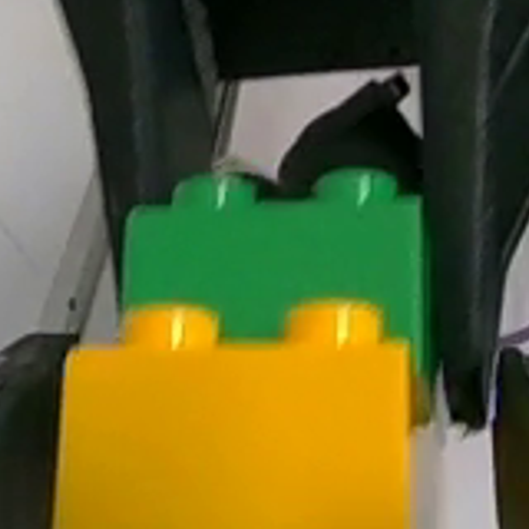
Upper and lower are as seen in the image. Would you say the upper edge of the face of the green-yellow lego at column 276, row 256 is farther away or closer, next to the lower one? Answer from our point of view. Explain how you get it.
Normal (right, down, forward): [-0.15, -0.39, -0.91]
Result: Farther away
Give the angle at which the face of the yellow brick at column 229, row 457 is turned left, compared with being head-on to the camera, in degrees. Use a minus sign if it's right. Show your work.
Normal (right, down, forward): [-0.15, -0.34, -0.93]
Result: 10
